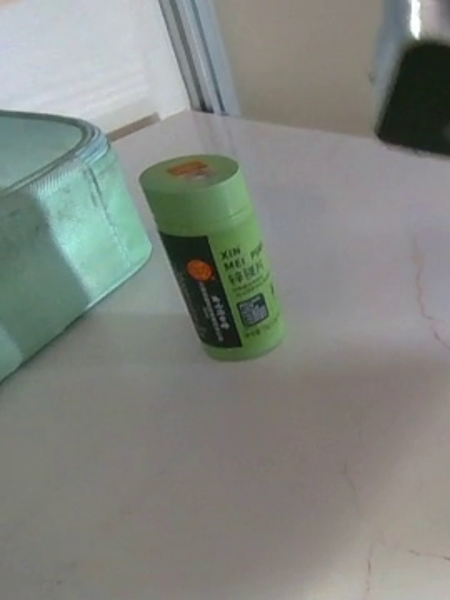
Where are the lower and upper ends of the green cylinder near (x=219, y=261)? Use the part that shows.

(x=250, y=357) and (x=186, y=155)

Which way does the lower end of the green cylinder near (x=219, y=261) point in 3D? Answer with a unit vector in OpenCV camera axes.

(0.23, 0.84, 0.48)

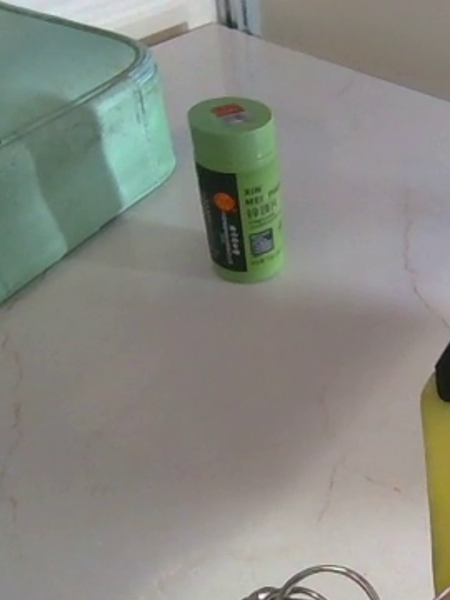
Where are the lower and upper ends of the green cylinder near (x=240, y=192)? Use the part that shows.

(x=253, y=280) and (x=226, y=98)

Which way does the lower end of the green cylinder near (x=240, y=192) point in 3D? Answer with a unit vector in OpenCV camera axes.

(0.13, 0.79, 0.60)

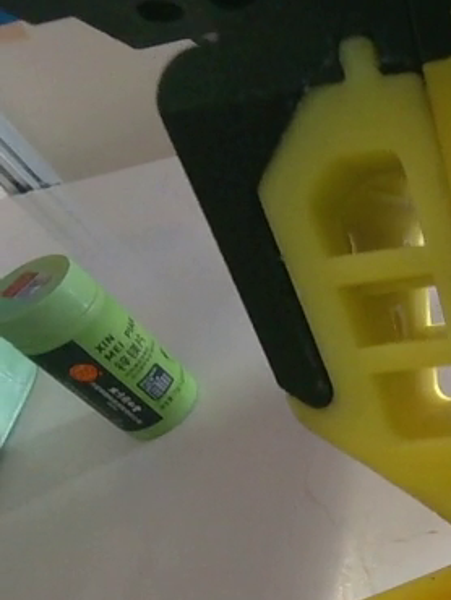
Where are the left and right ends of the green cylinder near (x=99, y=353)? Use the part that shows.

(x=7, y=274) and (x=179, y=422)

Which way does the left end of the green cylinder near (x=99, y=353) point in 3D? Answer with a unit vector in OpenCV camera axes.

(-0.53, -0.68, -0.50)

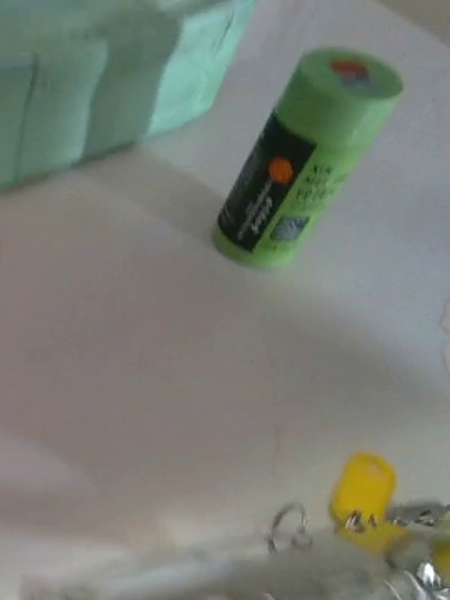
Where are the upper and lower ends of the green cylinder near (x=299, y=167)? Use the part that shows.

(x=368, y=55) and (x=241, y=262)

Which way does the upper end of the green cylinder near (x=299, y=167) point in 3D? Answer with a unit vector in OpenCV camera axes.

(0.39, -0.70, -0.61)

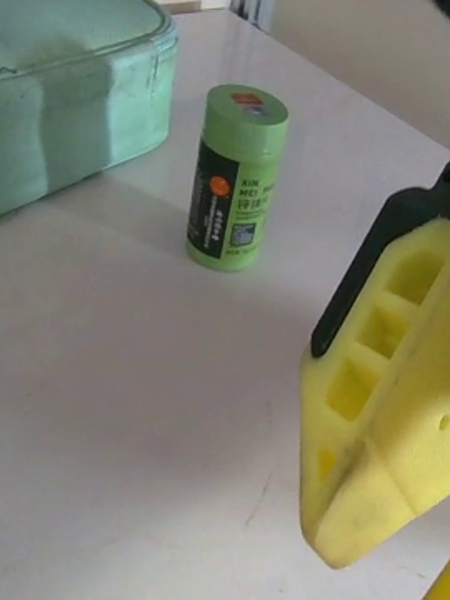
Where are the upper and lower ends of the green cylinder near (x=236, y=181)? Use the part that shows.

(x=256, y=89) and (x=217, y=268)

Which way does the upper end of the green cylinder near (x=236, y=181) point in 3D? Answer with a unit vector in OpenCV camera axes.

(0.19, -0.77, -0.61)

